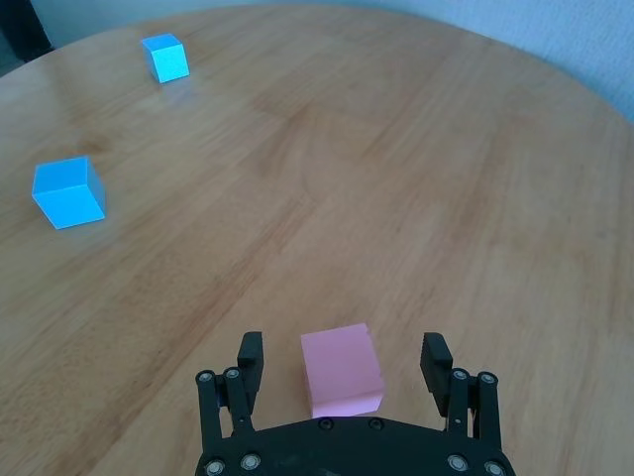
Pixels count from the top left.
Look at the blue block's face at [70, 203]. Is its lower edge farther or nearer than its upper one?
farther
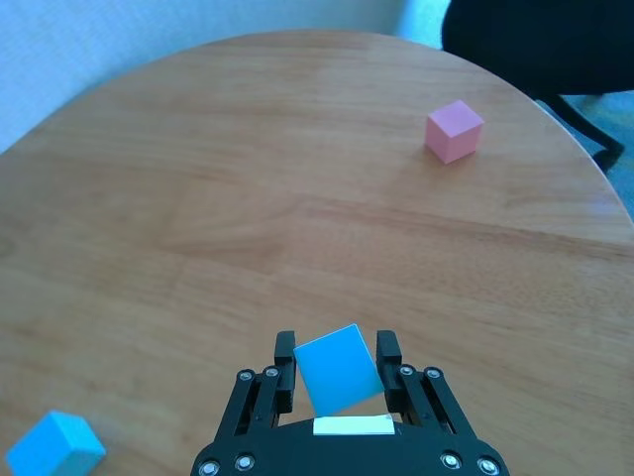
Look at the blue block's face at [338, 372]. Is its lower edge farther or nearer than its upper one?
nearer
